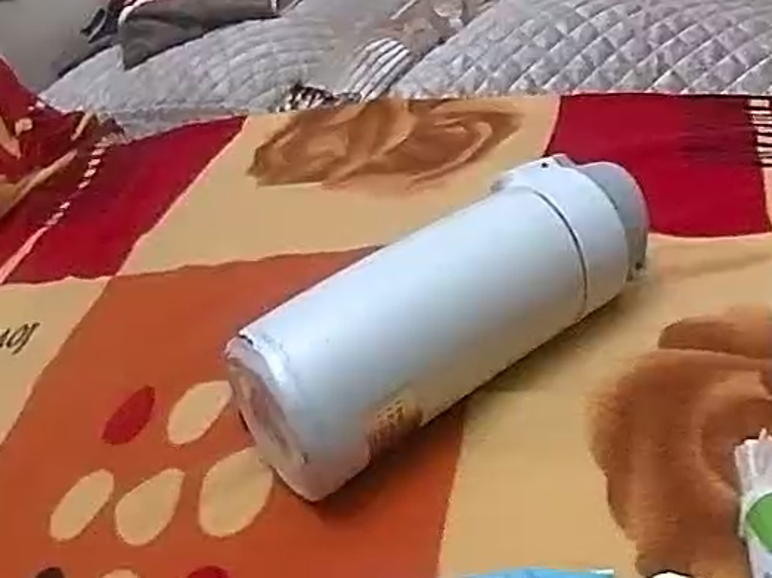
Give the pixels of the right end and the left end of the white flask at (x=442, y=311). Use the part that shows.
(x=644, y=197) and (x=252, y=440)
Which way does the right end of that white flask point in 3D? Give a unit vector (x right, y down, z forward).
x=0.80, y=-0.43, z=0.41
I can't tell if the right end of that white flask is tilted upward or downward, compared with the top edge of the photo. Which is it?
Up.
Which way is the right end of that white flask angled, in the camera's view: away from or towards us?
Away.
